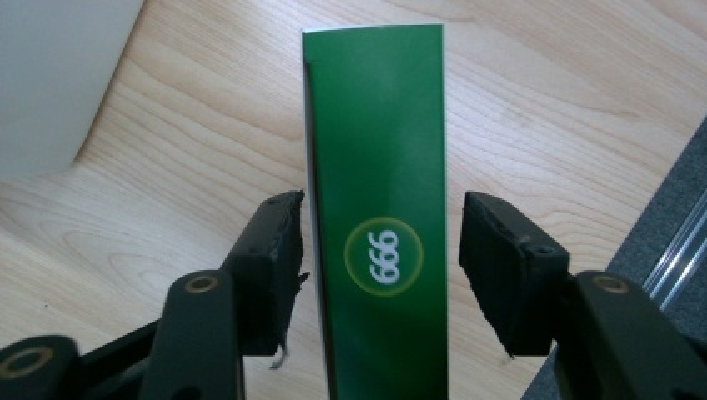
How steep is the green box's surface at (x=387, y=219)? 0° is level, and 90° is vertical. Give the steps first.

Normal (right, down, forward): x=-0.03, y=0.16, z=-0.99
Up: x=0.02, y=0.14, z=-0.99
Result: 3 degrees

